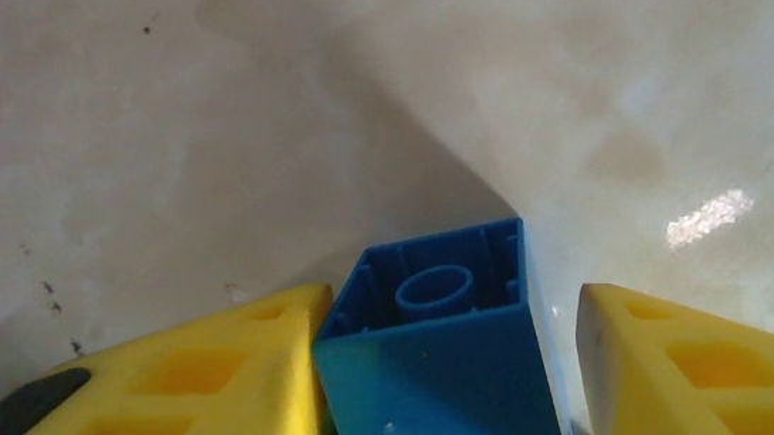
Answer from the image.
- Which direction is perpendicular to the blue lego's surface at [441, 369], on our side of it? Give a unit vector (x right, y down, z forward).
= (-0.23, 0.37, -0.90)
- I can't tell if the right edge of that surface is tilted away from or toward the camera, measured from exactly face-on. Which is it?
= toward the camera
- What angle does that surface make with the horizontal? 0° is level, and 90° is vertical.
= 2 deg
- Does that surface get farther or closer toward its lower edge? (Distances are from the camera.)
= farther
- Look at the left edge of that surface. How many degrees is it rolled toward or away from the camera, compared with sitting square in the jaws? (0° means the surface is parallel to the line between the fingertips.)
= 7 deg away from the camera
